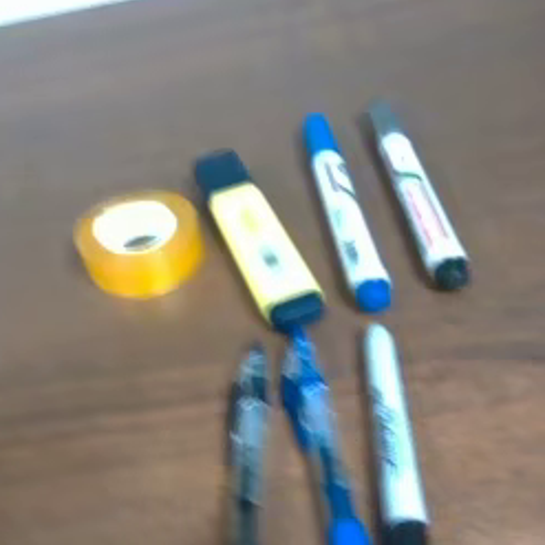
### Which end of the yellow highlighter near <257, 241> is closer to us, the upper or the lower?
The lower end

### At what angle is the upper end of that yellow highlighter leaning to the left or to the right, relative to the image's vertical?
28 degrees to the left

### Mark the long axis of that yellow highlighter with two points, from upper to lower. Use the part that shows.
<210, 152> and <302, 327>

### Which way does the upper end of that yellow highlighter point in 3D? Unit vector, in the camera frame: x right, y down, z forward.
(-0.34, -0.65, 0.68)

